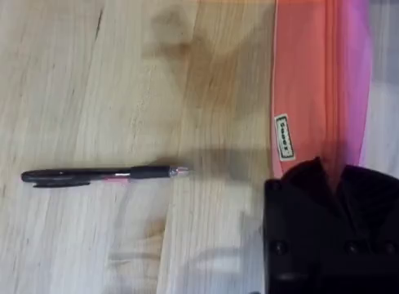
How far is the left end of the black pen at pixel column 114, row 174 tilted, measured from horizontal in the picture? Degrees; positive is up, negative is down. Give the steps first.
Ends: left column 21, row 180; right column 188, row 170
Result: -4
